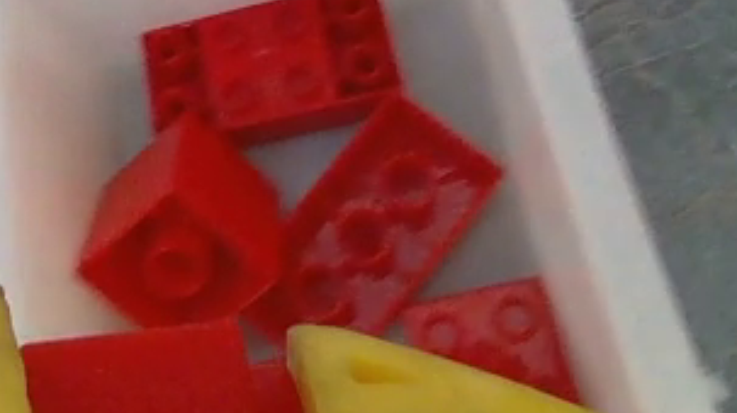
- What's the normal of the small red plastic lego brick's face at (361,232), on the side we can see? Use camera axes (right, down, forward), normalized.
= [-0.05, -0.11, -0.99]
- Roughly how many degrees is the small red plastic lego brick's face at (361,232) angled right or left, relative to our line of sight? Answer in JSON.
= {"direction": "left", "degrees": 3}
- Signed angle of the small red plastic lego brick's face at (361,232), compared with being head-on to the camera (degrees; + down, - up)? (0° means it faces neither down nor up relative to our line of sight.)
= -5
